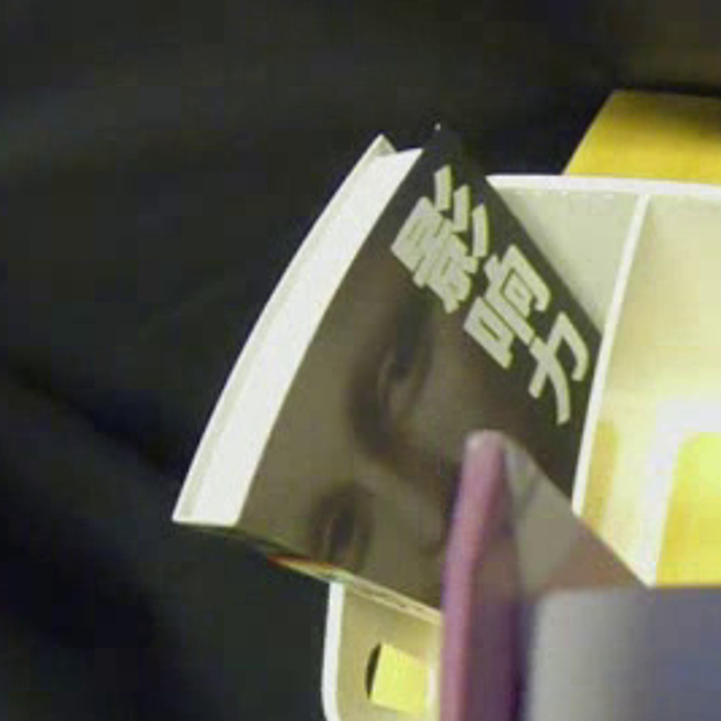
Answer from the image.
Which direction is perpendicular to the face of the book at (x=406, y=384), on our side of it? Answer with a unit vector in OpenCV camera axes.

x=0.75, y=-0.02, z=-0.66

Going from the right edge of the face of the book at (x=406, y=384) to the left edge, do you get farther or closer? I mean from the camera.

Closer.

